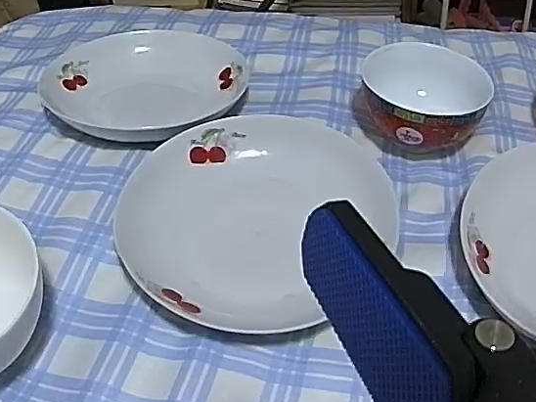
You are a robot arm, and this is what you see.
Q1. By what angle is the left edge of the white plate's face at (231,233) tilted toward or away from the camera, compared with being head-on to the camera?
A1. away from the camera by 2°

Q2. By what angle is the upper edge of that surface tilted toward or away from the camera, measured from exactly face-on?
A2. away from the camera by 40°

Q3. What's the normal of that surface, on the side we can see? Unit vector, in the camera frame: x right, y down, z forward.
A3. (0.00, -0.67, -0.74)

